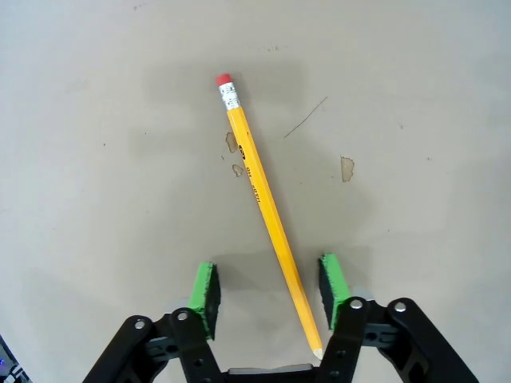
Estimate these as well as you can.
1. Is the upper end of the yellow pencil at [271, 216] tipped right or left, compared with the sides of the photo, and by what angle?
19° left
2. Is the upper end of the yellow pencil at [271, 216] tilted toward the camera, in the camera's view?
Yes
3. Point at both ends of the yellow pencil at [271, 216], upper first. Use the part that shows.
[221, 75] and [320, 359]
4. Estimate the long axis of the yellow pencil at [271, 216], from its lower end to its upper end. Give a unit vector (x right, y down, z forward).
[-0.33, -0.92, -0.20]
